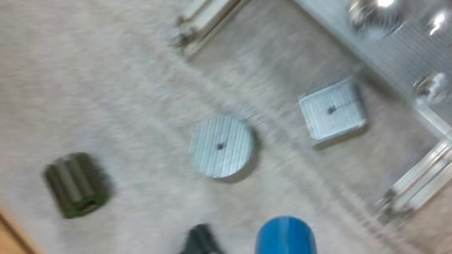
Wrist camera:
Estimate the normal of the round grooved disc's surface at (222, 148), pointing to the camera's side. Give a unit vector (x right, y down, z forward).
[-0.28, -0.27, -0.92]

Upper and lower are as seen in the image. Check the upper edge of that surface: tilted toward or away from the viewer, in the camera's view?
Away.

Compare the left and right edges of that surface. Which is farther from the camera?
Left.

